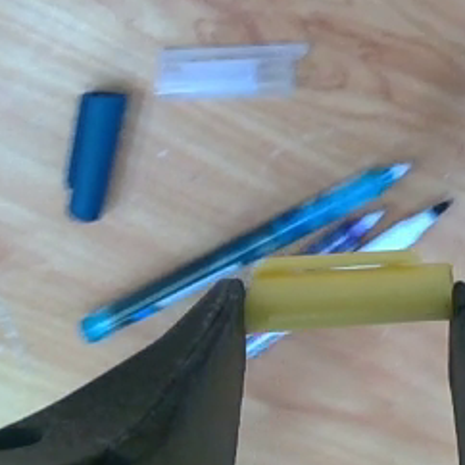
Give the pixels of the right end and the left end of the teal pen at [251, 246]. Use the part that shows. [410, 164] and [82, 334]
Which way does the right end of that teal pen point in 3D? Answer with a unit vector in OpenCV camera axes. [0.83, -0.44, -0.34]
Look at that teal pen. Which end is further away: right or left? left
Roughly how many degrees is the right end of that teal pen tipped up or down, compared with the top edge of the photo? 27 degrees up
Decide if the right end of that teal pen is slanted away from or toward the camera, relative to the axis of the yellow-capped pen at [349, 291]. toward
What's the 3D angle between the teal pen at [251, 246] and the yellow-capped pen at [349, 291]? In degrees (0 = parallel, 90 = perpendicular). 26 degrees
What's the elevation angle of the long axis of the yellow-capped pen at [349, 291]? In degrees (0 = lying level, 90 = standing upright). 1 degree
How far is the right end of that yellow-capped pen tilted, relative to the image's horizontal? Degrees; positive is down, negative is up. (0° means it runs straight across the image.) -2
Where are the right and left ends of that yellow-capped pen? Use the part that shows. [453, 288] and [245, 294]
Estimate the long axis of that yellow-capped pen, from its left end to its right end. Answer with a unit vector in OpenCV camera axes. [0.98, -0.03, -0.20]
